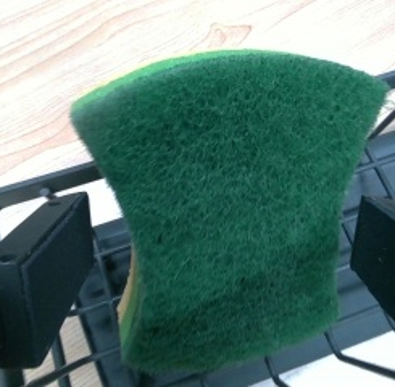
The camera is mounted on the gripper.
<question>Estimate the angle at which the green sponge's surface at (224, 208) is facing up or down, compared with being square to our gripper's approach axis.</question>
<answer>4° down</answer>
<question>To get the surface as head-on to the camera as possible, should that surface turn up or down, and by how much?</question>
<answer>turn it 24° up</answer>
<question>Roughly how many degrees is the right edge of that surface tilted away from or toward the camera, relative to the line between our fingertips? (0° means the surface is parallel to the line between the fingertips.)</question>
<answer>10° away</answer>
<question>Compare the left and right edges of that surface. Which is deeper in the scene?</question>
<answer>right</answer>
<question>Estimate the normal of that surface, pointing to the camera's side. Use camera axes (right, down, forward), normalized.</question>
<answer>(0.19, 0.36, -0.91)</answer>
